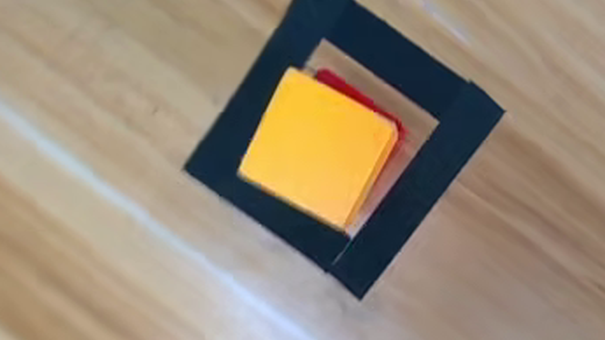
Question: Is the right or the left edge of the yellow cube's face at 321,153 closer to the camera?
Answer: Right.

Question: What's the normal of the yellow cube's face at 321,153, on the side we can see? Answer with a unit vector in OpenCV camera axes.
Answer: x=-0.17, y=-0.08, z=-0.98

